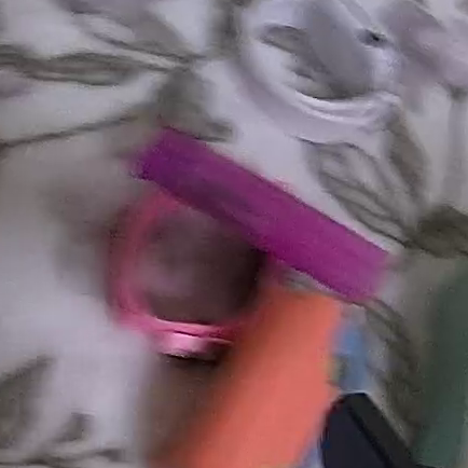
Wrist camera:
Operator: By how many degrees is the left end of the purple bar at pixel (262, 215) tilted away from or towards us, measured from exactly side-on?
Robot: towards by 3°
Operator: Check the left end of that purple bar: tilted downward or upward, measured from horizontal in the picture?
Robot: up
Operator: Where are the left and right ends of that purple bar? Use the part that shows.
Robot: (145, 145) and (377, 287)
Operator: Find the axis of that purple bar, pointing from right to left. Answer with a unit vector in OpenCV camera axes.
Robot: x=-0.85, y=-0.52, z=-0.02
